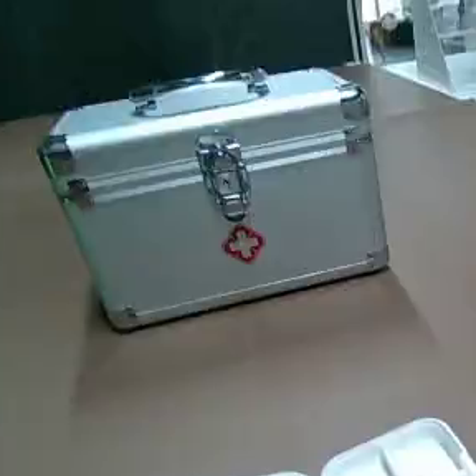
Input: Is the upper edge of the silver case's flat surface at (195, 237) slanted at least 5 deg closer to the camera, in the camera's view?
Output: yes
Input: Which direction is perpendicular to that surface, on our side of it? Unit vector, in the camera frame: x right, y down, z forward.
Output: x=0.08, y=0.31, z=-0.95
